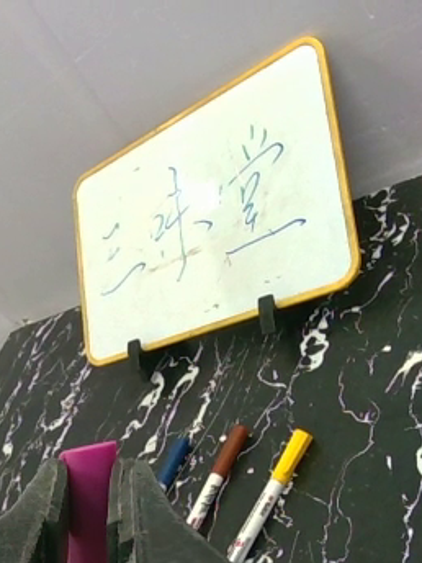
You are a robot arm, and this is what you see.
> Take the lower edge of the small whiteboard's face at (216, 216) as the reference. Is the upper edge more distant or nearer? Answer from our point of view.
More distant
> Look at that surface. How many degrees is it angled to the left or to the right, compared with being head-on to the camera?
39 degrees left
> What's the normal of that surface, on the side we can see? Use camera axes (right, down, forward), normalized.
[-0.61, -0.21, -0.77]
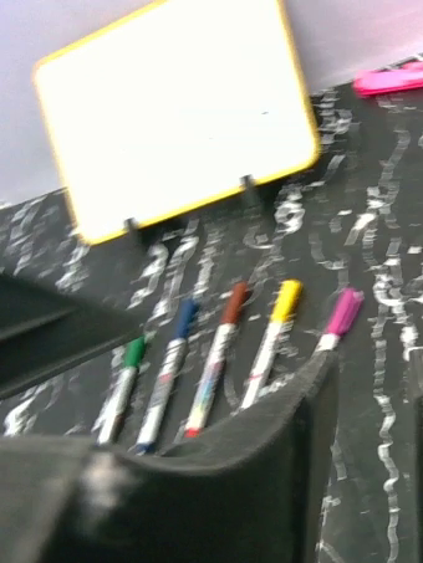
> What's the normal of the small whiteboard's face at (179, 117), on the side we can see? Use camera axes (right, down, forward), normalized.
[-0.58, 0.03, -0.81]
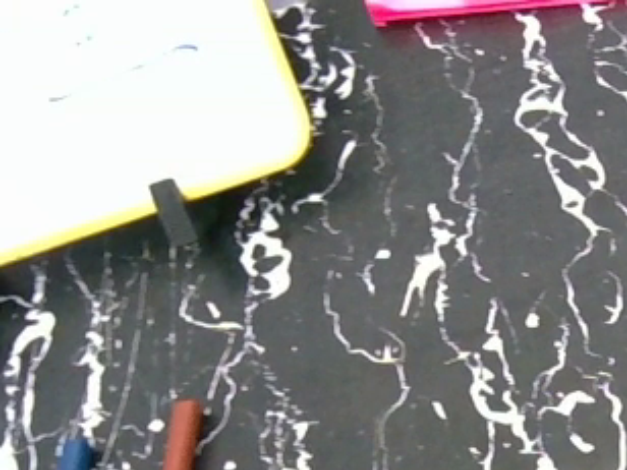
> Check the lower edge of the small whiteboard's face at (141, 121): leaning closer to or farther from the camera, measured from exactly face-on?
Closer
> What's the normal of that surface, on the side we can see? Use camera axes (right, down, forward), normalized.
[-0.34, -0.12, -0.93]
